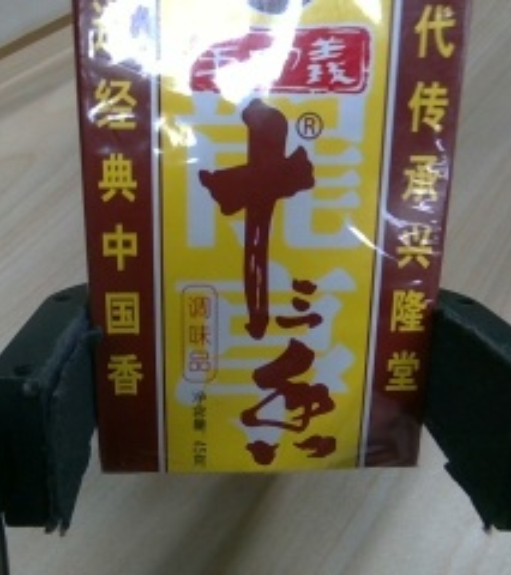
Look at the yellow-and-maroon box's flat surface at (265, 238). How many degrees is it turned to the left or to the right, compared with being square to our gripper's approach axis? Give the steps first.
Normal (right, down, forward): x=0.12, y=0.22, z=-0.97
Fingers: x=-0.08, y=-0.32, z=0.95
Result: to the right by 2°
